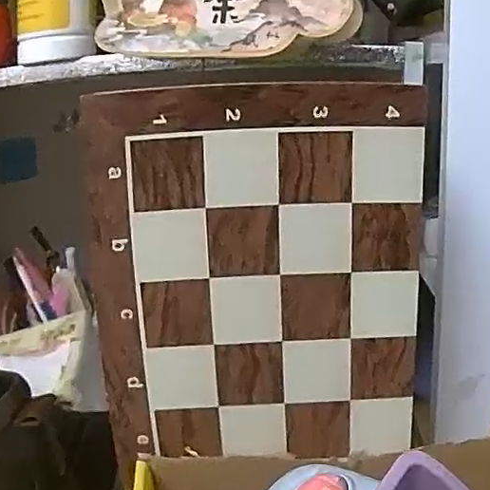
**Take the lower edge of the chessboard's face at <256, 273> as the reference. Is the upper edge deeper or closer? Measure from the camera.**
Closer.

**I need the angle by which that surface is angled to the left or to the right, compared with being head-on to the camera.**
0 deg.

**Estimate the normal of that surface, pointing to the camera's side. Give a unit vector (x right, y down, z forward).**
[-0.02, 0.23, -0.97]

